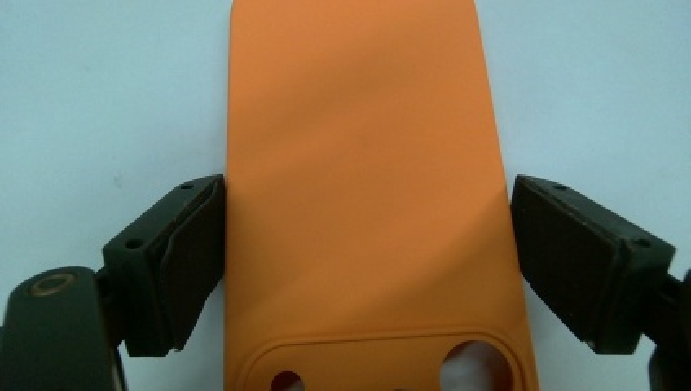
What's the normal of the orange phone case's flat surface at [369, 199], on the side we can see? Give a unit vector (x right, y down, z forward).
(0.00, -0.24, -0.97)
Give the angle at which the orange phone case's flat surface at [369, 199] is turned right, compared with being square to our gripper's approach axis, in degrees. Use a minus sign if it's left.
0
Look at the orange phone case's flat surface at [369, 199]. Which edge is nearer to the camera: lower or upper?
lower
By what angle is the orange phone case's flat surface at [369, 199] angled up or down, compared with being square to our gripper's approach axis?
up by 32°
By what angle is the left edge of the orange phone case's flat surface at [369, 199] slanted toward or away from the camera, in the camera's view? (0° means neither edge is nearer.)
toward by 4°
